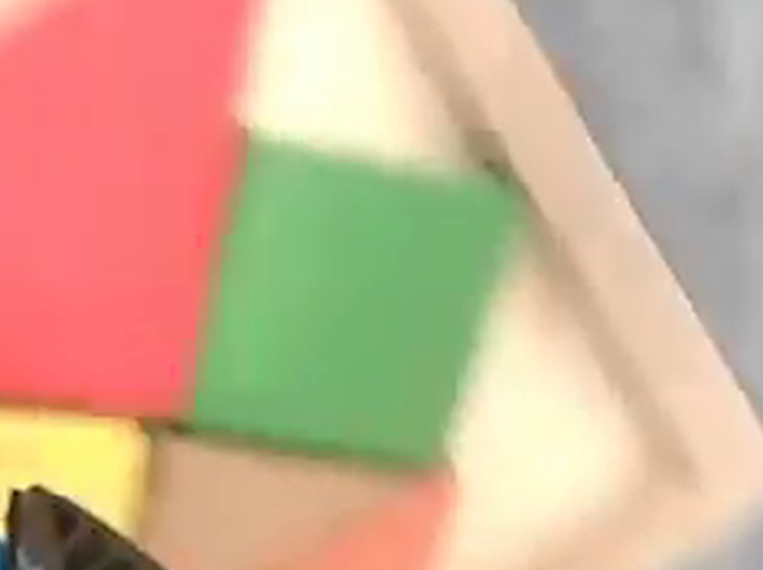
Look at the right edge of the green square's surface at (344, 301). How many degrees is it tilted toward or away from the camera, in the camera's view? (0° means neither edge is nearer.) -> away from the camera by 30 degrees
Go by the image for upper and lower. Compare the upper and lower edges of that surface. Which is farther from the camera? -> the lower edge
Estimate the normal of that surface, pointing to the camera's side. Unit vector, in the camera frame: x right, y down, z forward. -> x=0.50, y=0.22, z=-0.84
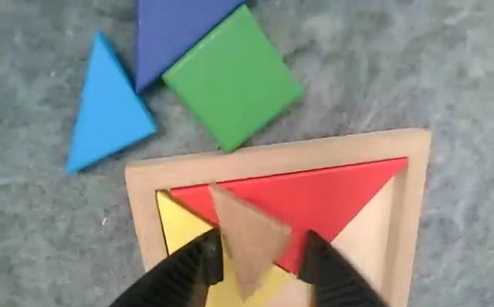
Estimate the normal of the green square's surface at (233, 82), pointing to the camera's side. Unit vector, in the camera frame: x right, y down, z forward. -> x=0.22, y=0.30, z=-0.93
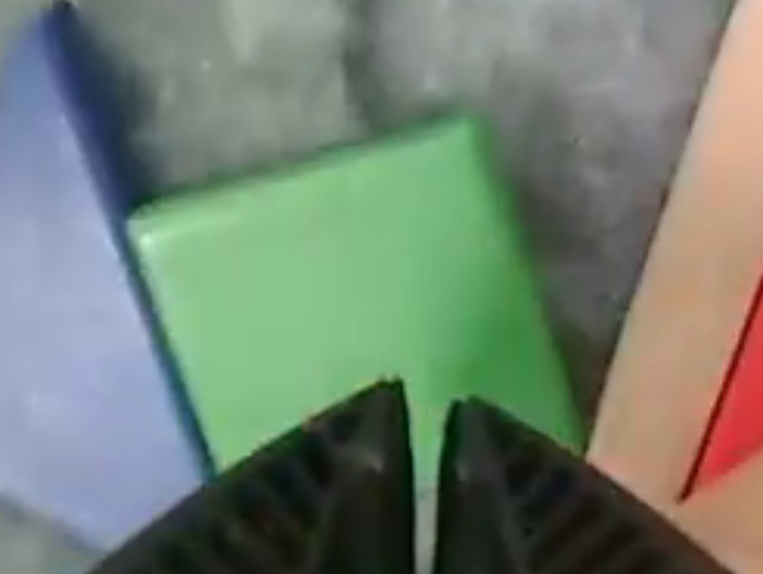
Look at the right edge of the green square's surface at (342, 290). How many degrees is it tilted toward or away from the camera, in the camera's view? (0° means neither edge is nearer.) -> toward the camera by 11 degrees
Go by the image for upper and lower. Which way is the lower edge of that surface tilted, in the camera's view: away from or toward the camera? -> away from the camera
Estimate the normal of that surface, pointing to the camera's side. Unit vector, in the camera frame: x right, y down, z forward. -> x=-0.16, y=0.31, z=-0.94
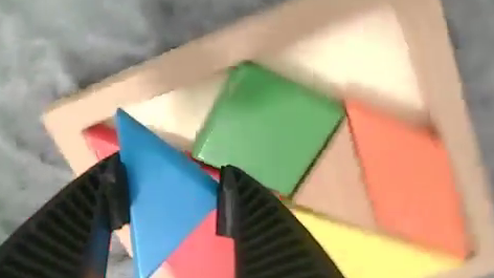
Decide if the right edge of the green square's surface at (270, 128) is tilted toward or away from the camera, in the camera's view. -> away from the camera
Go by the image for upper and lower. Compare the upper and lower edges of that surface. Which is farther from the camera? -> the lower edge
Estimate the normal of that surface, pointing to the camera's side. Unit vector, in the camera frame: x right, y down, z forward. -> x=0.09, y=0.47, z=-0.88
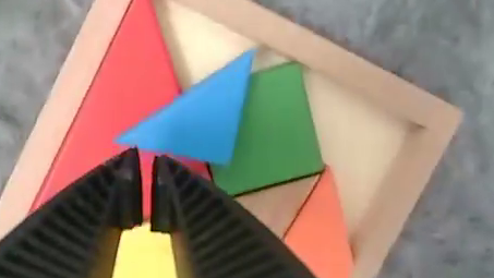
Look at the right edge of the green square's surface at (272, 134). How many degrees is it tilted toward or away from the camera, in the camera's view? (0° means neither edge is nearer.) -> away from the camera by 18 degrees
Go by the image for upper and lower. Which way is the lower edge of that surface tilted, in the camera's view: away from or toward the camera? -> away from the camera
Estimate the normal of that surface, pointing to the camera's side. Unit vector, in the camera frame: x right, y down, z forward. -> x=0.26, y=0.19, z=-0.95
